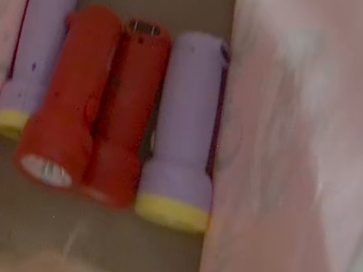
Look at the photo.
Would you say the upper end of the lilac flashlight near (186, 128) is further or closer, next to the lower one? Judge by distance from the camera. further
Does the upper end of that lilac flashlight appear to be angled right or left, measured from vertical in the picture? right
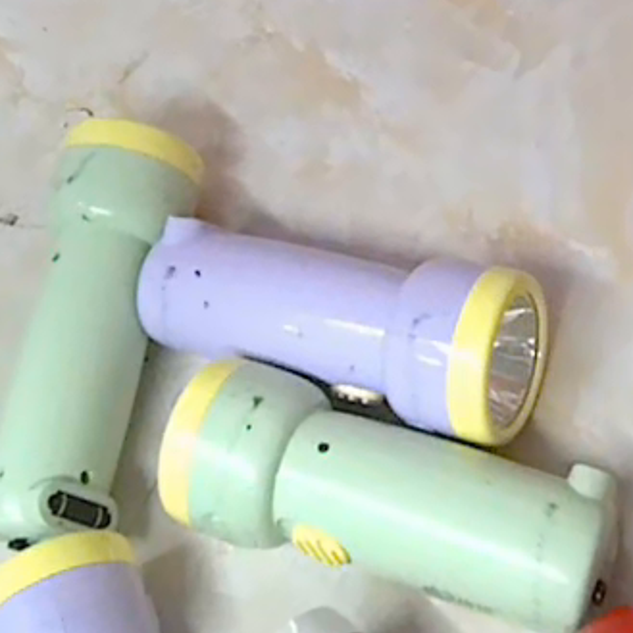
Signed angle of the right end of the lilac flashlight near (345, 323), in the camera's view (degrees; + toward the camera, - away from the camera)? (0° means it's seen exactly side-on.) 33
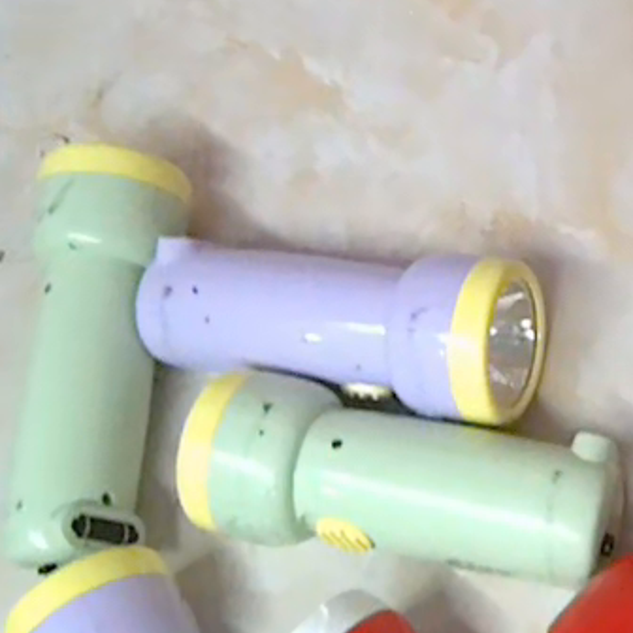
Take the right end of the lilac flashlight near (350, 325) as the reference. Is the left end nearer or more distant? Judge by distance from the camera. more distant
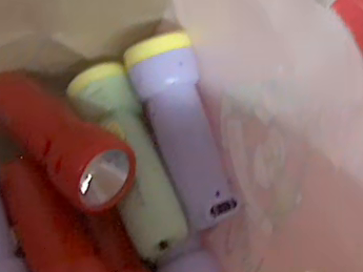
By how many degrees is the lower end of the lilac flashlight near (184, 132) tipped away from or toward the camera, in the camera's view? 1 degree away
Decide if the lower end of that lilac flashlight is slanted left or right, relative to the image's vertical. right
